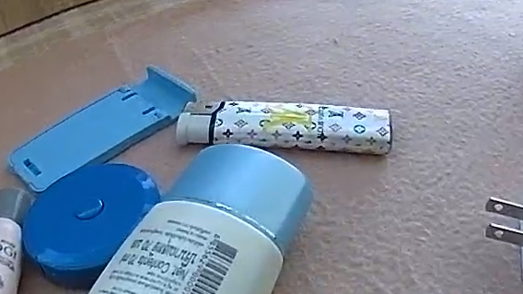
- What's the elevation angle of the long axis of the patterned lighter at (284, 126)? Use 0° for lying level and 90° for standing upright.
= 0 deg
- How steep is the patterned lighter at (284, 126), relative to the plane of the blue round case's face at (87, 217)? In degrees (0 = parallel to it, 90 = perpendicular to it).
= 1 deg
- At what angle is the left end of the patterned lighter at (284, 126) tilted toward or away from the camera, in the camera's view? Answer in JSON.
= {"direction": "away", "degrees": 4}
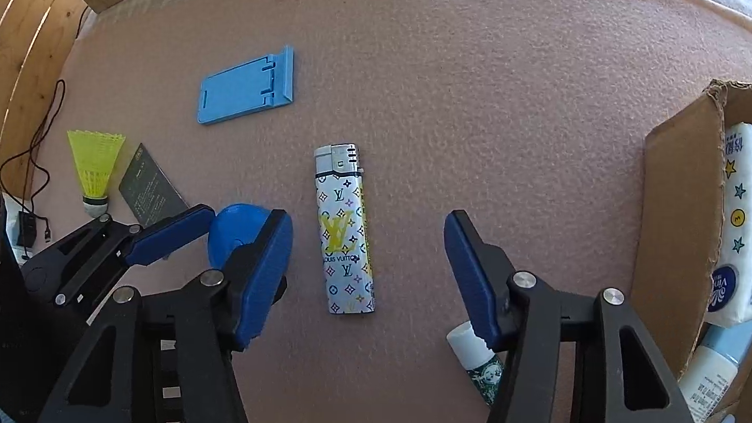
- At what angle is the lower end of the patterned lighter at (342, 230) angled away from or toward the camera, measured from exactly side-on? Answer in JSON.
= {"direction": "toward", "degrees": 3}
